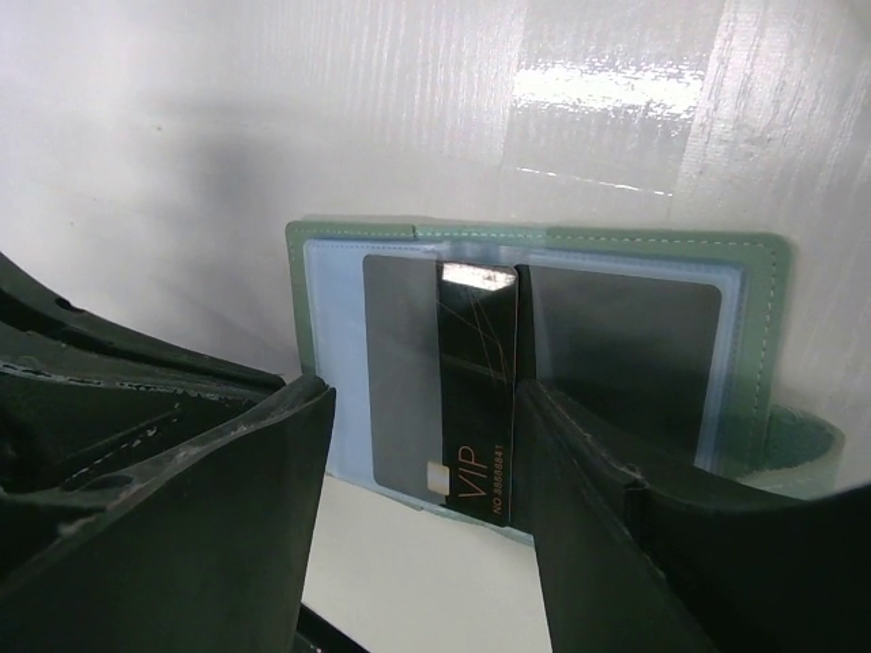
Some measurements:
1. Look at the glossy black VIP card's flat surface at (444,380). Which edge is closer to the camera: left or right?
right
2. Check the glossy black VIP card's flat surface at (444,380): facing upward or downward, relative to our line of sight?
down
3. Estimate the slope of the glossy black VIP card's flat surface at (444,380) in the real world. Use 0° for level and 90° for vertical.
2°
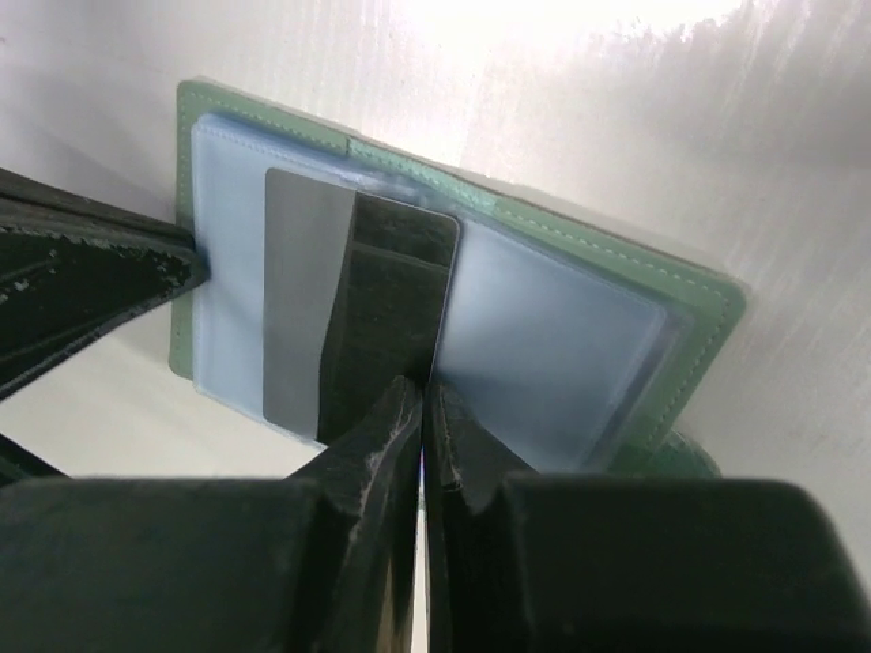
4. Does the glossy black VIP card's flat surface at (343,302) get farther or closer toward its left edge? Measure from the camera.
farther
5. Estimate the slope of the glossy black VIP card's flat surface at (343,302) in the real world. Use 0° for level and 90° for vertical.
1°
